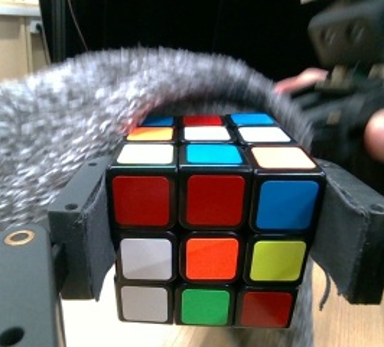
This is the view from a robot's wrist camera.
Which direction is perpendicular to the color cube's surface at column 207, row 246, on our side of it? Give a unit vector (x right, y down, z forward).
[0.01, 0.39, -0.92]
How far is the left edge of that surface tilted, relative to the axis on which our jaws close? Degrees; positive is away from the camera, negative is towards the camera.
2
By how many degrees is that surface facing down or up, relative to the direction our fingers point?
Down by 5 deg.
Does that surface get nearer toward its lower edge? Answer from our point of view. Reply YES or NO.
NO
